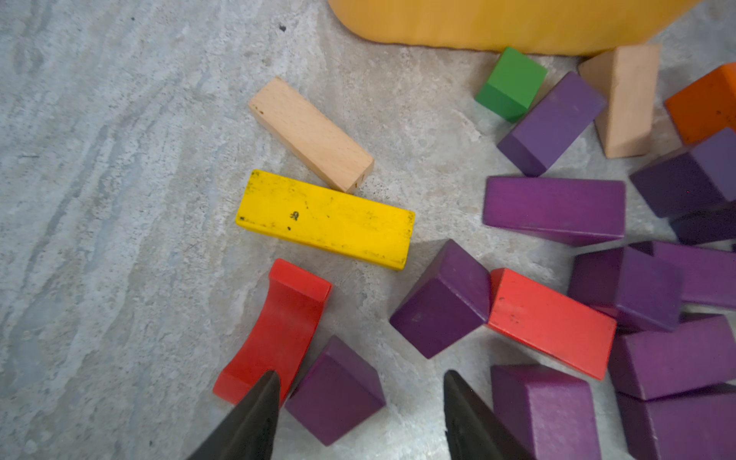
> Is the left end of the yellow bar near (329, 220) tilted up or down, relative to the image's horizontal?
up
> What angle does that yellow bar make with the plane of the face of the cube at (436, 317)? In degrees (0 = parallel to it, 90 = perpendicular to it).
18 degrees
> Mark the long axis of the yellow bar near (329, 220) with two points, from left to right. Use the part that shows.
(241, 196) and (410, 242)
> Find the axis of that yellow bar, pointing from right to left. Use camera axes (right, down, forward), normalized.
[-0.97, -0.25, 0.00]
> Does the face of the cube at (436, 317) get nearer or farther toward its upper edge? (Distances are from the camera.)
nearer
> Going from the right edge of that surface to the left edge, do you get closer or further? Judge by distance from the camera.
further
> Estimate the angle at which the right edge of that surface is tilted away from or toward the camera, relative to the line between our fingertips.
toward the camera by 26 degrees
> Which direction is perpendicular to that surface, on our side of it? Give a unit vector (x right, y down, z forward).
[-0.43, 0.39, -0.82]
